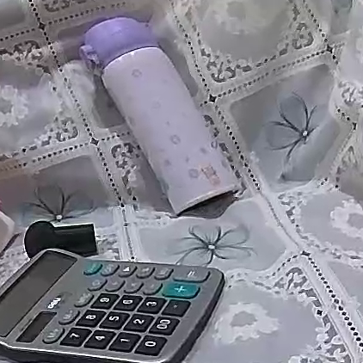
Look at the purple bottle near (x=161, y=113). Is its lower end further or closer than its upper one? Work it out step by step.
Ends: lower (x=211, y=211); upper (x=105, y=19)
Axis, upper to lower (right, down, forward): [0.40, 0.90, -0.16]
Result: closer
